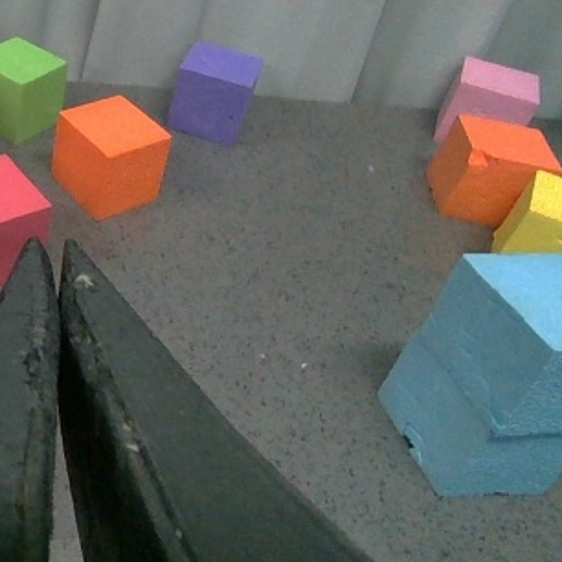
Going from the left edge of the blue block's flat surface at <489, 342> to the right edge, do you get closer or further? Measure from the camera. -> Closer.
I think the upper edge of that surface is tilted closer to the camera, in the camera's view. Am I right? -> Yes.
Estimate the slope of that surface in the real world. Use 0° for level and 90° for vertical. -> 90°.
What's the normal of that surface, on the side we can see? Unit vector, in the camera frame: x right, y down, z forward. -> (-0.86, 0.08, -0.50)
